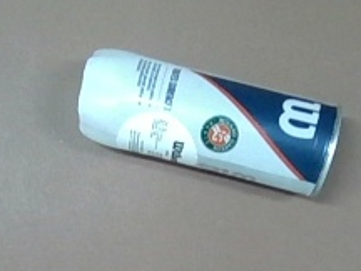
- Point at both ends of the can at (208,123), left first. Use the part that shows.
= (80,88) and (332,157)
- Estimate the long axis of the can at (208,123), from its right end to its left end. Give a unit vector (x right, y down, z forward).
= (-0.97, -0.24, 0.07)
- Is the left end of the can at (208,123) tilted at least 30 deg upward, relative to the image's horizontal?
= no
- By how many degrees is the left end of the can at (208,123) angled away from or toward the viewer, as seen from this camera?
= 2 deg away
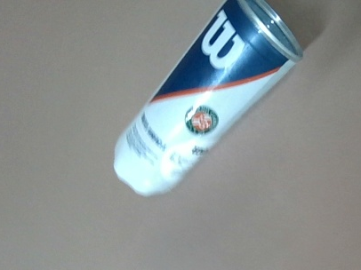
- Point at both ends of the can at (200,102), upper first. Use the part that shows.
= (278,15) and (127,184)
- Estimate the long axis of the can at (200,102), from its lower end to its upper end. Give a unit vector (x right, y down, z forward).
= (0.58, -0.63, -0.52)
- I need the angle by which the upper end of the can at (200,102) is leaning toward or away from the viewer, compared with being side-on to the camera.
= 28 deg toward
